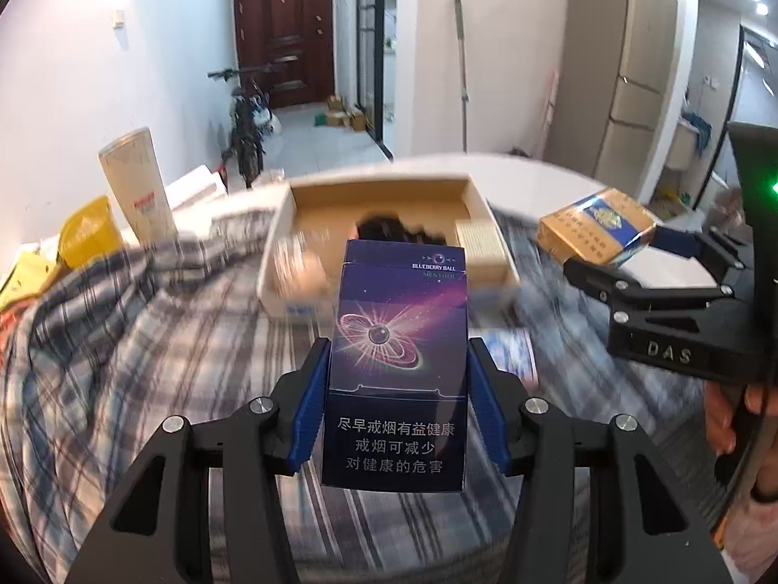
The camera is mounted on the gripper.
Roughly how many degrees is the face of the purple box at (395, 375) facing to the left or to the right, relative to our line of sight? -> 2 degrees right.
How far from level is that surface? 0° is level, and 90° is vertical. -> 20 degrees.
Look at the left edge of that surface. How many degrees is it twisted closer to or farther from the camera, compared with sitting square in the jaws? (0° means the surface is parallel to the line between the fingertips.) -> 2 degrees closer.
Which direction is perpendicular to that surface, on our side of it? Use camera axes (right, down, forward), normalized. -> (0.02, -0.38, -0.92)
